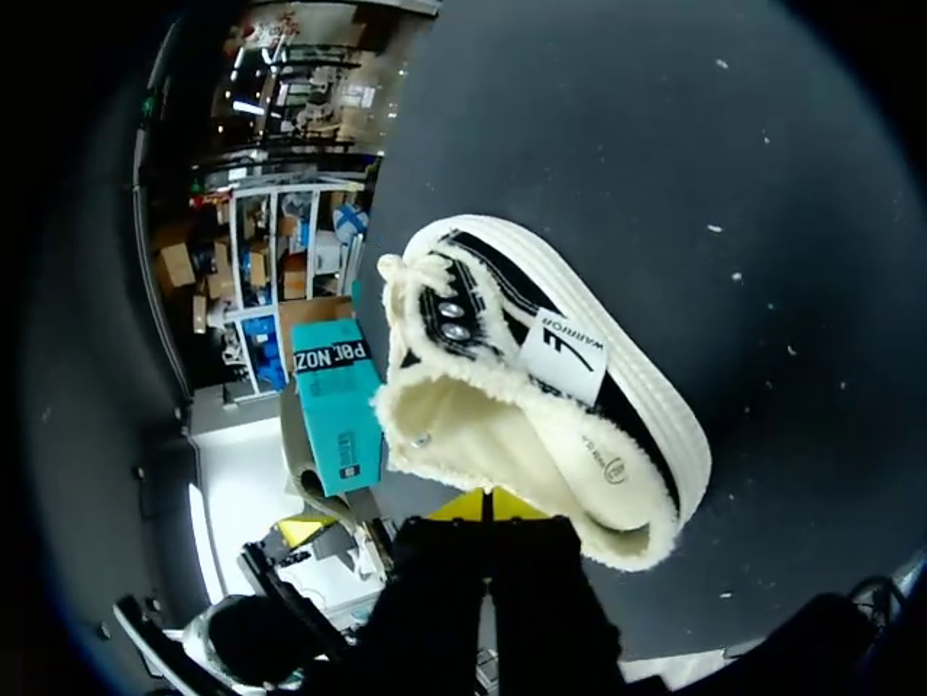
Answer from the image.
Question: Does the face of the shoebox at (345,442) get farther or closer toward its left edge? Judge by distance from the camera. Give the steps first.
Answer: Normal (right, down, forward): (0.48, 0.63, -0.61)
Result: Closer.

